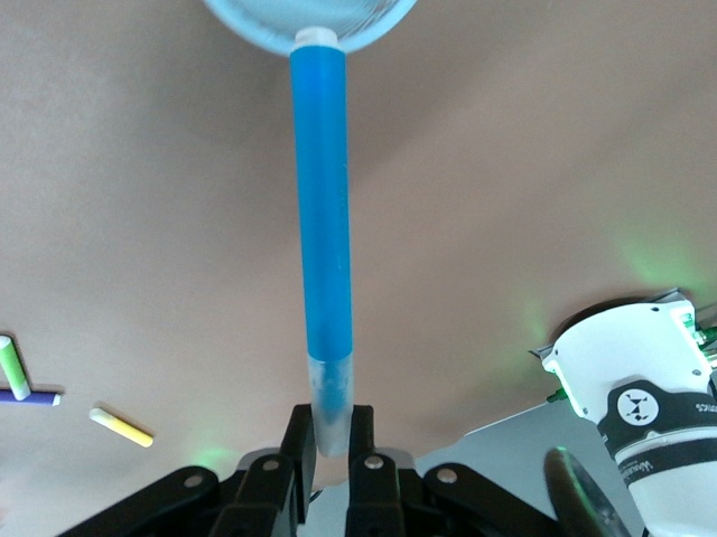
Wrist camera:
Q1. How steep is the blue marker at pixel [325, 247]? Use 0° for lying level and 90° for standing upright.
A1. 34°

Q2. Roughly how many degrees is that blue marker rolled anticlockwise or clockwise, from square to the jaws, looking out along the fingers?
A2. 1° anticlockwise

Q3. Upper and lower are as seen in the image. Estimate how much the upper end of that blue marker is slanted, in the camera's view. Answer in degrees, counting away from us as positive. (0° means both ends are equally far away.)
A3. -15

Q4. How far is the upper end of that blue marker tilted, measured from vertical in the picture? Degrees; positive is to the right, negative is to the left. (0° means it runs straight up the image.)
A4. -3

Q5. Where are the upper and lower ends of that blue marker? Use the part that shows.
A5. [315, 28] and [334, 456]

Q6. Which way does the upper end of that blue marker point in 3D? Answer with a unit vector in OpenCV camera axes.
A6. x=-0.02, y=-0.97, z=-0.26

